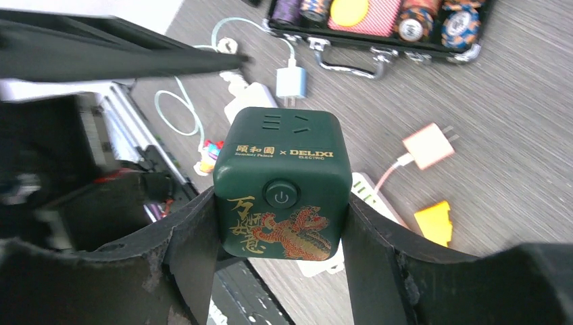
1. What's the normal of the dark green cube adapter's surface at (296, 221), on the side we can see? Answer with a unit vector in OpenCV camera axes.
[-0.05, 0.52, -0.85]
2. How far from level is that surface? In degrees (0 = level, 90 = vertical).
41 deg
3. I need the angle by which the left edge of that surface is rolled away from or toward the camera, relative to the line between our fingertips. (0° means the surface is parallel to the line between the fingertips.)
away by 2 deg
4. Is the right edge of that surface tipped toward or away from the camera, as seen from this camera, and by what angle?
toward by 2 deg
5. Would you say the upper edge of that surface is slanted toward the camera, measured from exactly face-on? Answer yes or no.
yes
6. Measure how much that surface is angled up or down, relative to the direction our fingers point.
up by 19 deg
